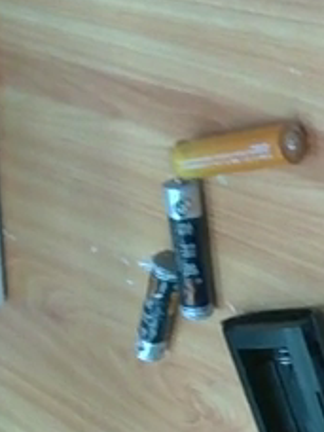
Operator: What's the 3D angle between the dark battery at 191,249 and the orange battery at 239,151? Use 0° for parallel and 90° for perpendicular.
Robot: 73°
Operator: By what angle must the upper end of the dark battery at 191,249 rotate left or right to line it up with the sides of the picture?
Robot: Turn it right by 8°
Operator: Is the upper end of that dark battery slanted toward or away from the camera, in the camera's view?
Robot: Toward
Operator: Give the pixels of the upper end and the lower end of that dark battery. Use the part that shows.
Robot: 181,180 and 200,317
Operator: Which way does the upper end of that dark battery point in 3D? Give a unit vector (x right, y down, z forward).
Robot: [-0.12, -0.93, -0.34]
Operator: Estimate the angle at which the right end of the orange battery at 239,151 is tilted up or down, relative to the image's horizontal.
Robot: Up by 12°
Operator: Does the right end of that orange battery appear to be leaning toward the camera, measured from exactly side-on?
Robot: Yep
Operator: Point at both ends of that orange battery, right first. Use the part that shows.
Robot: 306,138 and 171,165
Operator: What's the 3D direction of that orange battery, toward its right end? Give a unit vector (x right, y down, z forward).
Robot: [0.60, -0.11, -0.79]
